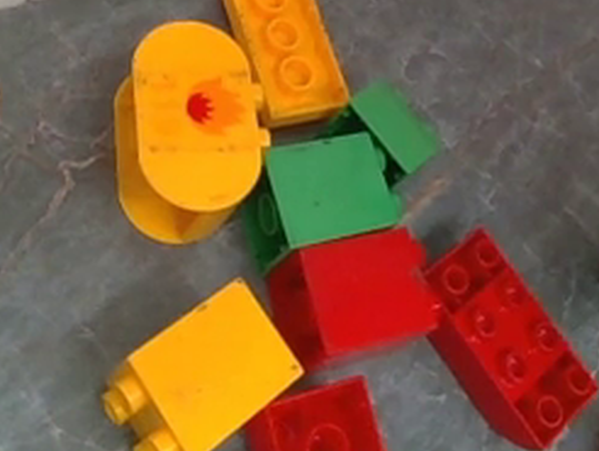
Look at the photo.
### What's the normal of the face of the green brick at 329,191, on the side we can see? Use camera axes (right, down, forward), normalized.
(0.32, -0.31, -0.90)

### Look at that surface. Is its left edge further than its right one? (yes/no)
no

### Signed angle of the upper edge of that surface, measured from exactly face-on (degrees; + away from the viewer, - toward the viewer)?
21

